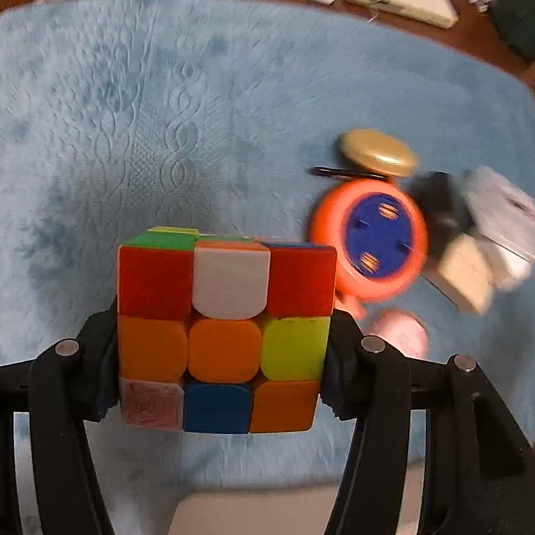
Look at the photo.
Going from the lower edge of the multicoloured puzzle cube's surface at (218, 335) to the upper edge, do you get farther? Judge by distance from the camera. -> No.
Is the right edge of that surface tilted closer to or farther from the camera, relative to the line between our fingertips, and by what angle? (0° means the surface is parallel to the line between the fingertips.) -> Farther from the camera by 3 degrees.
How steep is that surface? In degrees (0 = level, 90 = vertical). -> 10 degrees.
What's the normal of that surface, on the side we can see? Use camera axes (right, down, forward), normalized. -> x=0.23, y=0.16, z=-0.96
